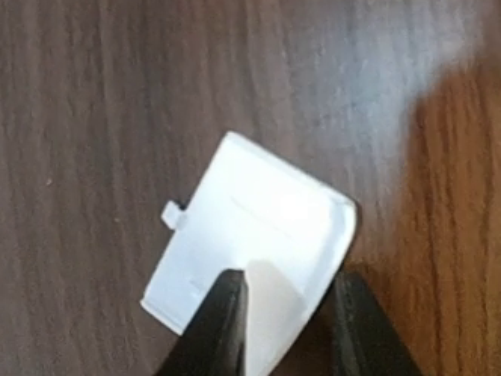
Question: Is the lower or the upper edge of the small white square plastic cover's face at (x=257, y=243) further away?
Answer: the lower edge

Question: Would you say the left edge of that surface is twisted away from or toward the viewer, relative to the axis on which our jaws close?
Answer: away from the viewer

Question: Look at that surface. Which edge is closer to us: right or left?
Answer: the right edge

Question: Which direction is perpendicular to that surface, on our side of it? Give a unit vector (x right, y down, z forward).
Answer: x=-0.40, y=0.08, z=-0.91

